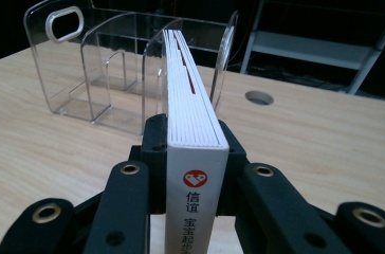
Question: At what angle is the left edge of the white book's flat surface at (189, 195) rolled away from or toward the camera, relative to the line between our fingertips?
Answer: 0 deg.

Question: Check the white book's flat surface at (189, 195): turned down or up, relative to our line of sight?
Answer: Down.

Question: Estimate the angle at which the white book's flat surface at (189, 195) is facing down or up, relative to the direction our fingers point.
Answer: 11 deg down.

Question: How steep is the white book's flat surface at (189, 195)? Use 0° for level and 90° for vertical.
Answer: 80 deg.

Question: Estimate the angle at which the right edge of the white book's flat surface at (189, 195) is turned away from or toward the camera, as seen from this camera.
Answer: 7 deg away.

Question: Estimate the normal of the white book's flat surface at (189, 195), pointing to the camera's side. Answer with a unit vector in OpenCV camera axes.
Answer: (0.10, 0.48, -0.87)

